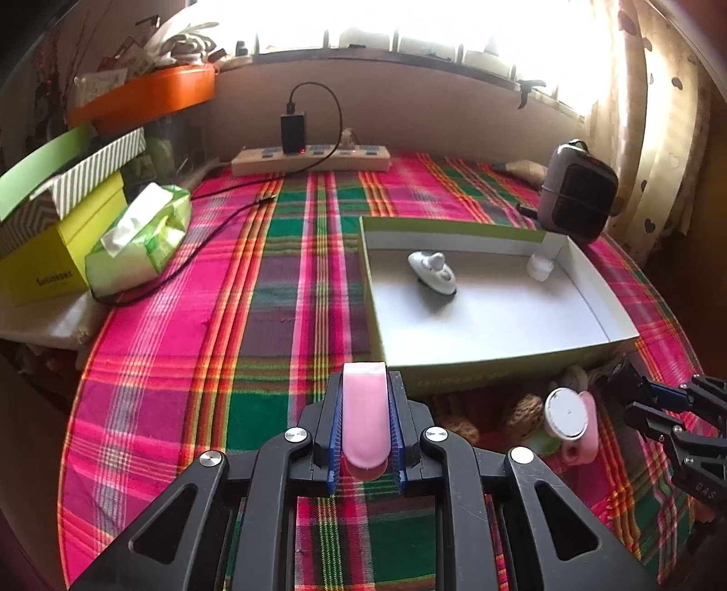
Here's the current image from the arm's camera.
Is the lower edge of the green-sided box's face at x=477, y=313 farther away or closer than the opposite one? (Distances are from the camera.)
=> closer
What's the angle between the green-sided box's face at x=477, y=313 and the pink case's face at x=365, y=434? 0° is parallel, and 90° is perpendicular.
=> 13°
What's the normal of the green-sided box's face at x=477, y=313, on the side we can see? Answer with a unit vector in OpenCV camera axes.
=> [0.06, -0.69, -0.72]
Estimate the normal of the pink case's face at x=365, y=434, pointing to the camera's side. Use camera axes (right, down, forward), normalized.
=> [-0.13, -0.59, -0.80]
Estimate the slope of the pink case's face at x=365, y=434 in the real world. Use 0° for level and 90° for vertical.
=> 14°
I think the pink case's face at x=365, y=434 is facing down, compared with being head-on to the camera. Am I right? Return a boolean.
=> false
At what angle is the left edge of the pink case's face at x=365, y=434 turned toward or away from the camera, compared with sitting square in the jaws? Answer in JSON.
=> {"direction": "away", "degrees": 8}
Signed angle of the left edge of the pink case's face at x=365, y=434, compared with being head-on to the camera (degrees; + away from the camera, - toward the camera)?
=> 7
